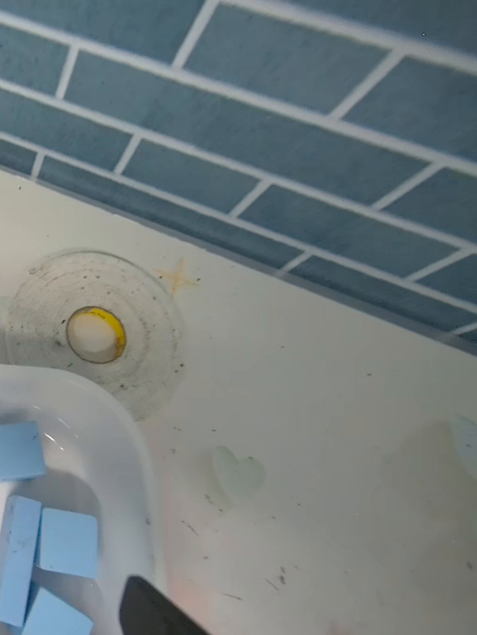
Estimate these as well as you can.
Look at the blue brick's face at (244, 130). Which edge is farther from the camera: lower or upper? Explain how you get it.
Normal (right, down, forward): (-0.13, 0.79, -0.61)
Result: The lower edge
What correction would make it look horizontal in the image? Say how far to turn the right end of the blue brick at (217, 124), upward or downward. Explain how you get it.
Ends: right (402, 189); left (72, 72)
Result: Turn it upward by 19°
